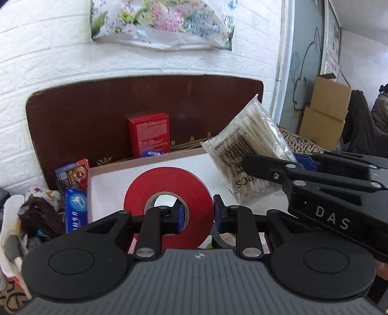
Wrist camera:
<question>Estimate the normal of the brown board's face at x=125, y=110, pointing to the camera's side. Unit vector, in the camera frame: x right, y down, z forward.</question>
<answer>(0.61, 0.40, -0.69)</answer>
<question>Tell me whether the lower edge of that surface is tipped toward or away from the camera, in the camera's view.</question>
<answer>away from the camera</answer>
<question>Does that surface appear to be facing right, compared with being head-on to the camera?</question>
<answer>yep</answer>
